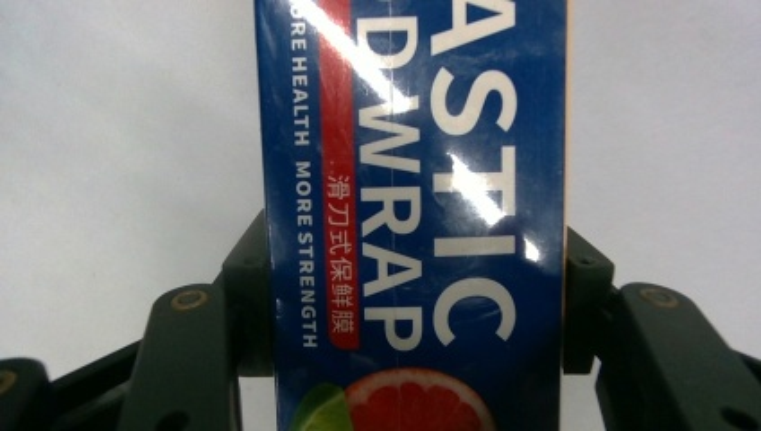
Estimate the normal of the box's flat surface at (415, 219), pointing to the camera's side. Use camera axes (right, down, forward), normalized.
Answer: [0.00, 0.09, -1.00]
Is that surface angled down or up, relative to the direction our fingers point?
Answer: Up
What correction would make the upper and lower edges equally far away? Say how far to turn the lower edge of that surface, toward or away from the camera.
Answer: Turn it toward the camera by 6 degrees
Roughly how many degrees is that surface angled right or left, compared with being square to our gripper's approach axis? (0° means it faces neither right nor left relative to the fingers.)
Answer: 0 degrees
